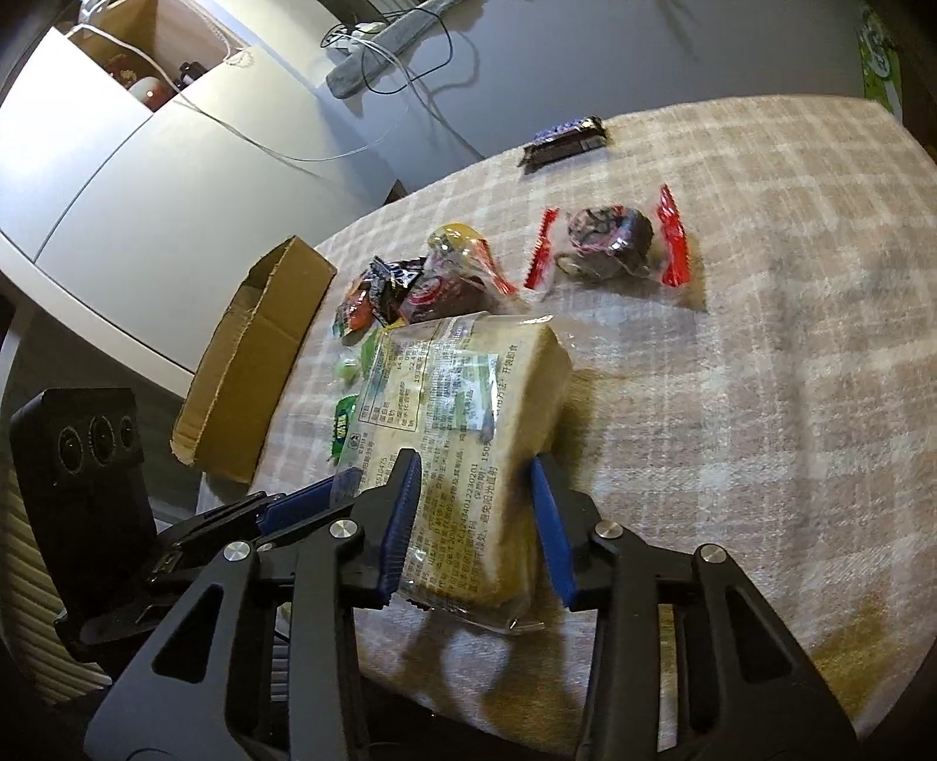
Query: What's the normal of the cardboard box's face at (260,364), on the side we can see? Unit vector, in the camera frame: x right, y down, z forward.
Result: x=0.85, y=-0.01, z=-0.53
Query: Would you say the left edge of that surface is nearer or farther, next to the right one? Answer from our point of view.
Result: Nearer
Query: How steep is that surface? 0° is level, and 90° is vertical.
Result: 86°
